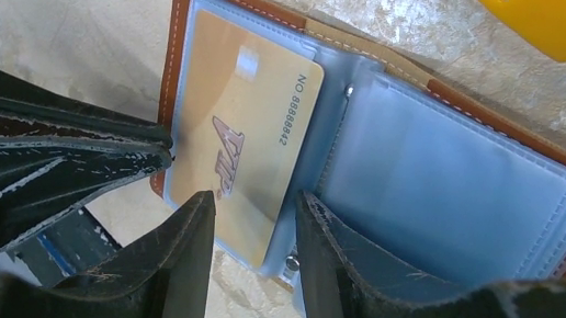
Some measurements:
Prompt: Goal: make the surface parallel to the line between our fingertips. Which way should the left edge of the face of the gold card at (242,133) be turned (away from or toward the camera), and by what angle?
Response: Turn it toward the camera by 39 degrees

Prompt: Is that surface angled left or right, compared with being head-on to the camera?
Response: Left

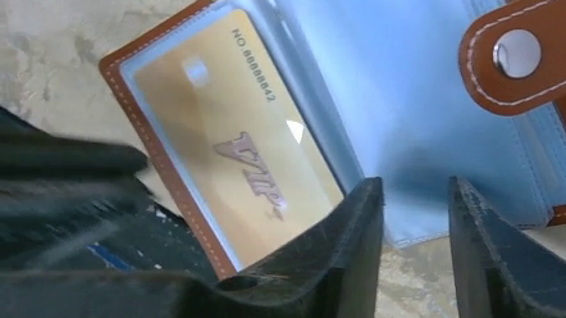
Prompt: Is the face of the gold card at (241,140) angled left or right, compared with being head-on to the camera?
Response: Left

